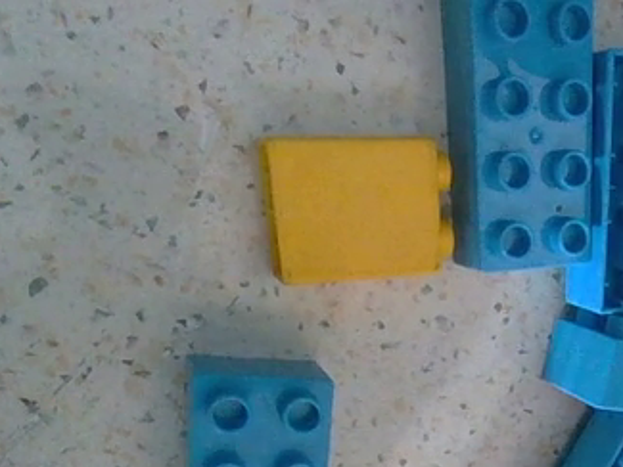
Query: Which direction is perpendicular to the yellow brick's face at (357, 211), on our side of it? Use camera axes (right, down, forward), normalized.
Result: [0.19, 0.08, -0.98]
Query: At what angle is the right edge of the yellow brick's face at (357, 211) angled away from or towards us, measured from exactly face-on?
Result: away from us by 14°
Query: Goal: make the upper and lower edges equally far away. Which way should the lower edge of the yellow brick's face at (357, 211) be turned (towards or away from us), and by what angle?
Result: turn it towards us by 3°
